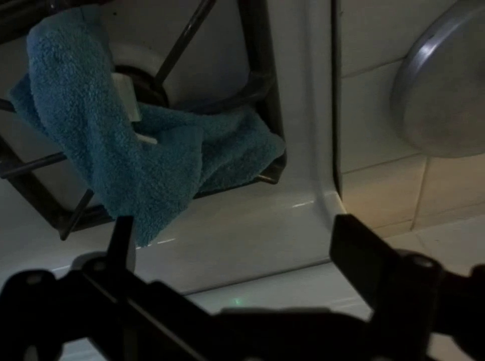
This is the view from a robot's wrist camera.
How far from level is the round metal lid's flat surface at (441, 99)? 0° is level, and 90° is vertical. 9°.
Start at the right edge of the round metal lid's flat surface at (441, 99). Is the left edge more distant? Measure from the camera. No.
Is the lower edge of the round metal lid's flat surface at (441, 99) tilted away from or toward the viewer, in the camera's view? Away from the viewer.
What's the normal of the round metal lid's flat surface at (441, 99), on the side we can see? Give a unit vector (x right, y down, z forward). [0.28, 0.62, -0.74]
